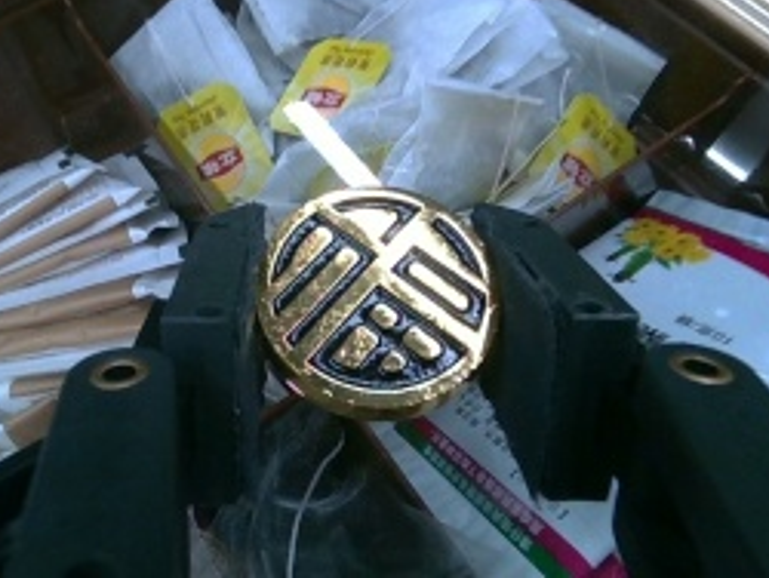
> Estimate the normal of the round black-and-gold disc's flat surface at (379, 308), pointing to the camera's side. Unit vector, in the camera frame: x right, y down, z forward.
(0.01, -0.46, -0.89)
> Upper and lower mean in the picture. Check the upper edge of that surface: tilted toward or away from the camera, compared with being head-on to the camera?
away
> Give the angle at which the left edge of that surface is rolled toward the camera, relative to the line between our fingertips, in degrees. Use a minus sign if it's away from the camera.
-5
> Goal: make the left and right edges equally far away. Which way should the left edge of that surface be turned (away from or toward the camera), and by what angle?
0 degrees
